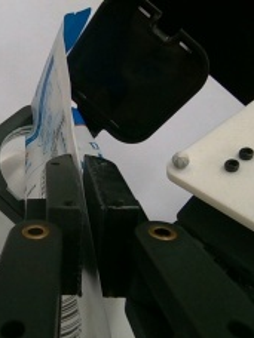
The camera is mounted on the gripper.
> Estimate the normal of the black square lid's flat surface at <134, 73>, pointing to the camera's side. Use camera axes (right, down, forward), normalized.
[-0.29, 0.46, -0.84]
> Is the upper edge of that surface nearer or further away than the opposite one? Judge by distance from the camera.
nearer
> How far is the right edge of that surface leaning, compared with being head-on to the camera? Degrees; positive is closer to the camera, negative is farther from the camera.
16
